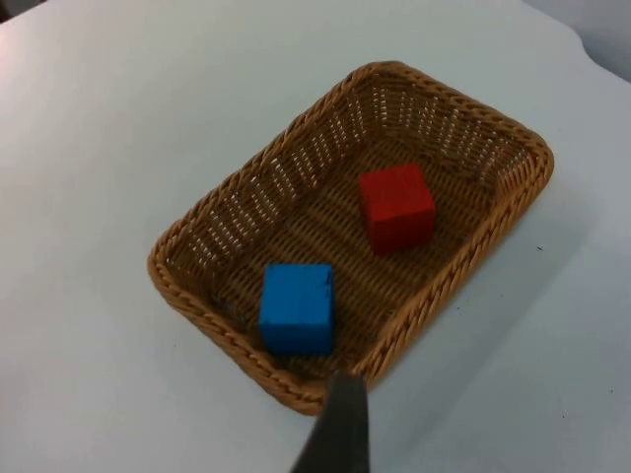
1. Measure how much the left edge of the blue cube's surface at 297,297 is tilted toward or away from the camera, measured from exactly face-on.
Away by 7°
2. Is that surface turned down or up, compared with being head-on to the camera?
Up
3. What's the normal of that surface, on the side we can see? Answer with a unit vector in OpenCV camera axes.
(-0.08, -0.58, -0.81)
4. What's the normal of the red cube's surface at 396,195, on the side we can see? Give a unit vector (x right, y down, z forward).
(-0.08, -0.55, -0.83)
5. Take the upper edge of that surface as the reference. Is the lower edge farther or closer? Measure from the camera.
Closer
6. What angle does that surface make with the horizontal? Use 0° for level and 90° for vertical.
1°
